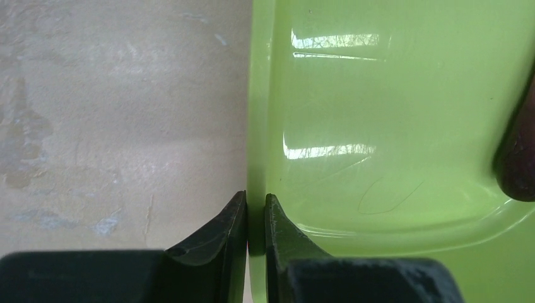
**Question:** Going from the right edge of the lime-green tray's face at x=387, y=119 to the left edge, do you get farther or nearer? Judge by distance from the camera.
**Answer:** Nearer.

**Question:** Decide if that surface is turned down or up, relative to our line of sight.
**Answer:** Down.

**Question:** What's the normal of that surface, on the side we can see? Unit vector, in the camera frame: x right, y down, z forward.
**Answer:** (0.14, 0.36, -0.92)

